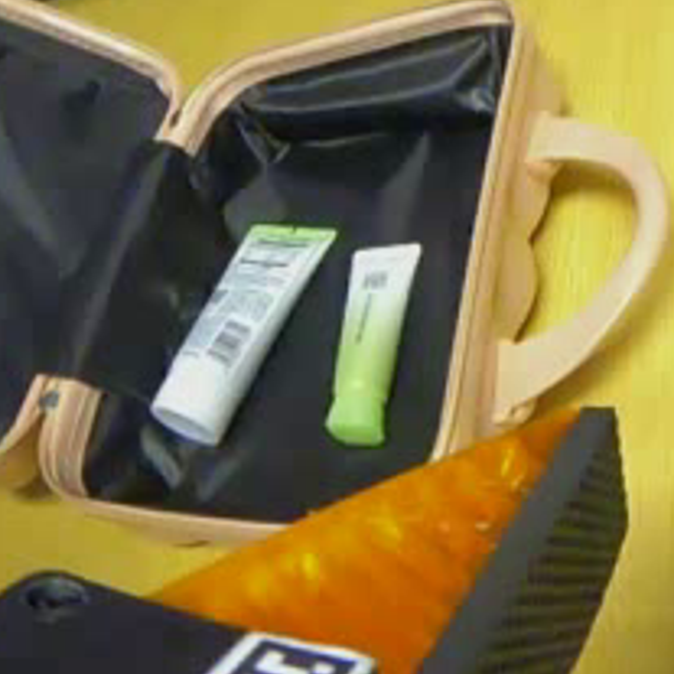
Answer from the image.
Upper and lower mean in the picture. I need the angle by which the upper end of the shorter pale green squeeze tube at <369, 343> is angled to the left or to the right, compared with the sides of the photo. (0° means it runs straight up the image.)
10 degrees to the right
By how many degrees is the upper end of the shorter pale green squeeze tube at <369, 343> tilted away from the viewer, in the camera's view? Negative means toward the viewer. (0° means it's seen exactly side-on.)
37
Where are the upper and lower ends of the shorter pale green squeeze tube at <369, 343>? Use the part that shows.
<389, 240> and <353, 447>
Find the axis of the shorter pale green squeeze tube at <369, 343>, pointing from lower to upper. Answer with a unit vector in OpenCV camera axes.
(0.18, -0.79, 0.59)
